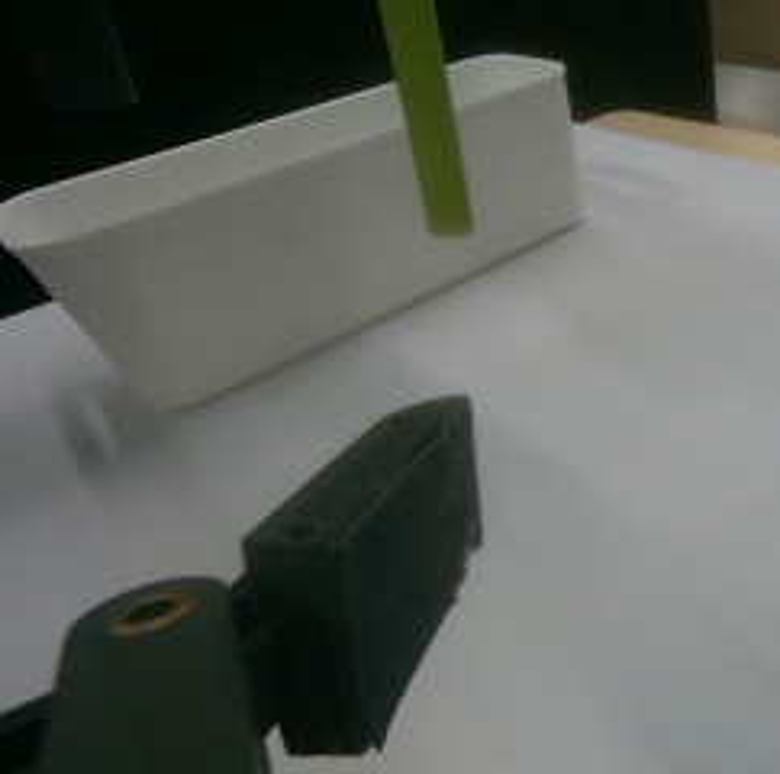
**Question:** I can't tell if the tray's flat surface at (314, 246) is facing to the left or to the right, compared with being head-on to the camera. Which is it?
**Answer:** to the right

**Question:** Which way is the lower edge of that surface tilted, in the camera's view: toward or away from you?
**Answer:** away from me

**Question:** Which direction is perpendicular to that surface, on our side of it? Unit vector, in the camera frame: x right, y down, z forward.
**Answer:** [0.36, 0.42, -0.83]

